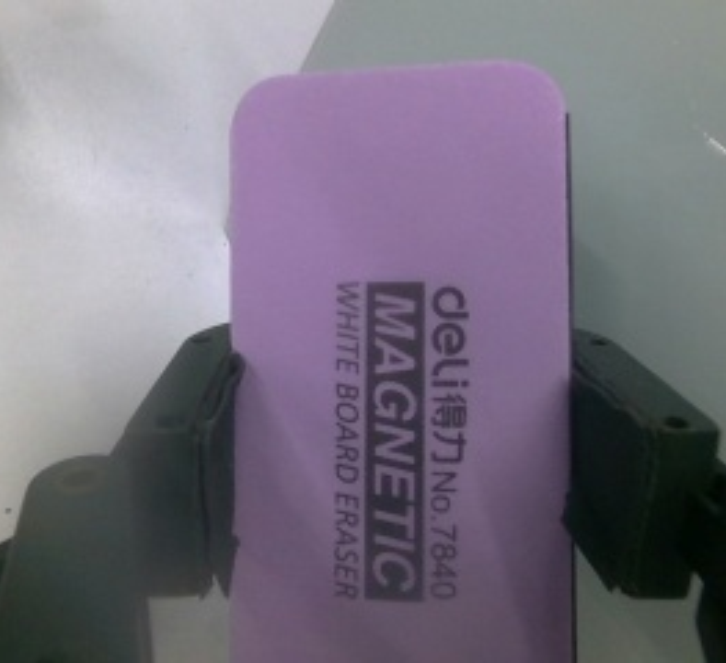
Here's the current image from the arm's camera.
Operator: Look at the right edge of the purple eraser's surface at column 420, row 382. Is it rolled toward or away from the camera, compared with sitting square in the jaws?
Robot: Toward the camera.
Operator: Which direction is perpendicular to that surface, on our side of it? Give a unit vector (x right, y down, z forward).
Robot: (-0.10, -0.02, -0.99)
